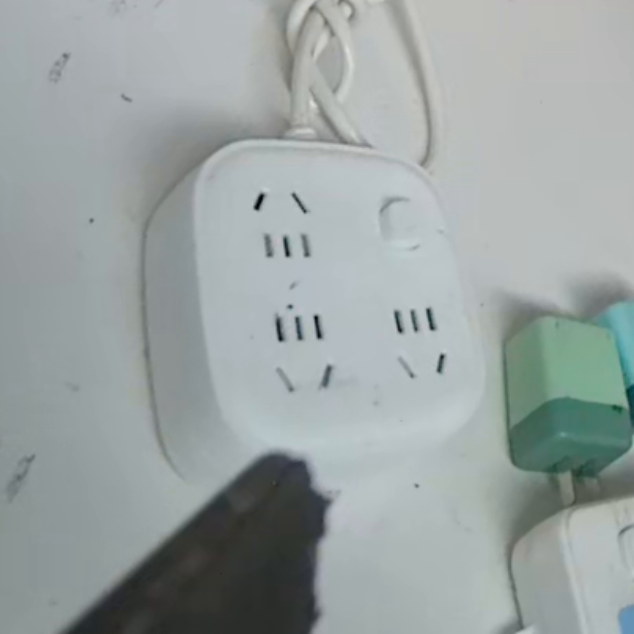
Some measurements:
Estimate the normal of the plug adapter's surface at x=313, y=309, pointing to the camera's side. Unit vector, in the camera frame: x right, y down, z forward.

[0.52, -0.40, -0.75]

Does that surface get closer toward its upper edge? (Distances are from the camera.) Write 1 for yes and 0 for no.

0

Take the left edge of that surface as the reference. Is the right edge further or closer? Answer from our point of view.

Further.

